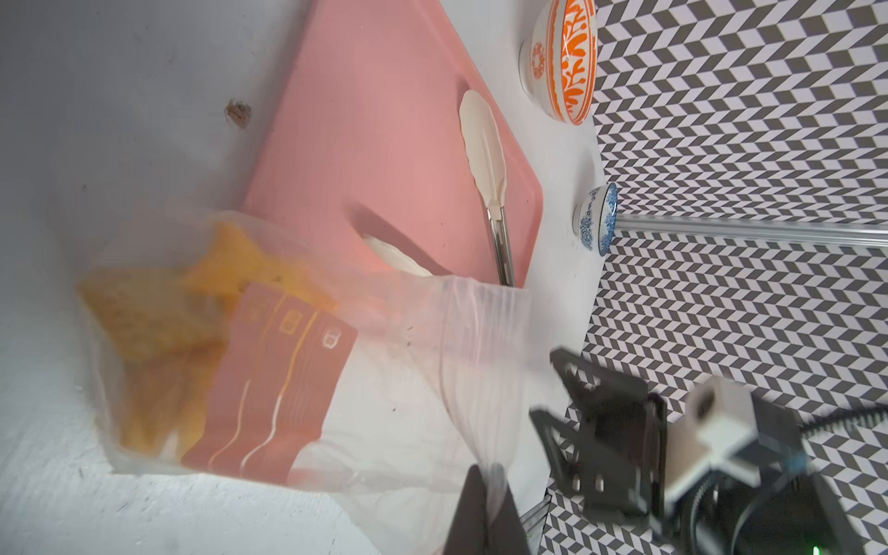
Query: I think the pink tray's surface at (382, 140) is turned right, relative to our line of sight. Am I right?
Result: yep
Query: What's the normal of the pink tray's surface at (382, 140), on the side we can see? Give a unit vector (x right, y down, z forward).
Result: [0.79, 0.14, -0.60]
